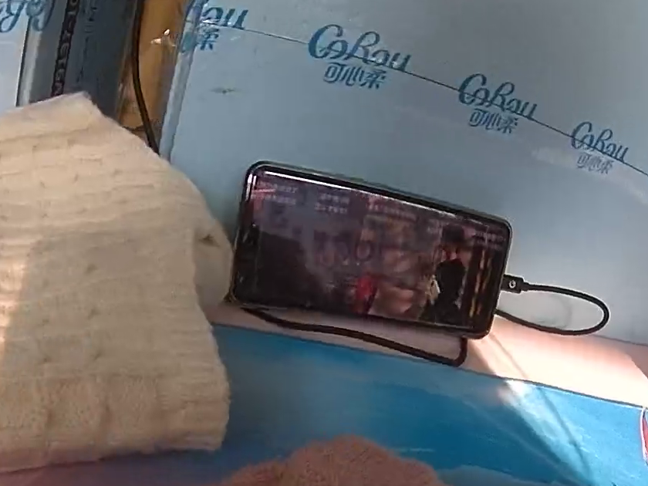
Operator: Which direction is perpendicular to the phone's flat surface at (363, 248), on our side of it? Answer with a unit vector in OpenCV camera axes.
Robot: [0.29, 0.09, -0.95]
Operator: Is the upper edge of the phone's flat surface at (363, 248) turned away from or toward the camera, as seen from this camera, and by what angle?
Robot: Toward the camera by 6°.
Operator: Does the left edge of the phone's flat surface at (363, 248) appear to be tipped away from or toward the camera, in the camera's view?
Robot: Toward the camera.
